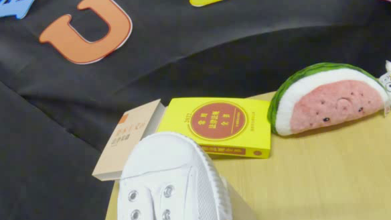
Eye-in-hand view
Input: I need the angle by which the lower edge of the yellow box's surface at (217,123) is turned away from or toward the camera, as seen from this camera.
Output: 43° toward
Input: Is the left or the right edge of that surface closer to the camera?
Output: right
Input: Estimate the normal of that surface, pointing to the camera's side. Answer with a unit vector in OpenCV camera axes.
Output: [-0.22, -0.73, -0.65]
